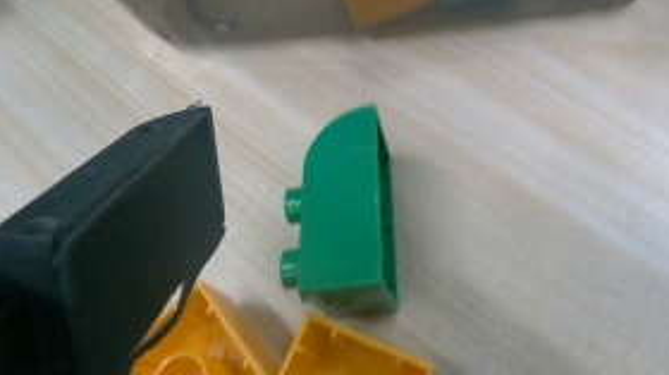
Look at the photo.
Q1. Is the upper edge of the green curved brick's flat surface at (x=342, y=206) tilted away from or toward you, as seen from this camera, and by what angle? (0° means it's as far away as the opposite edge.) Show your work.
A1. Normal (right, down, forward): (-0.23, -0.40, -0.89)
Result: away from me by 22 degrees

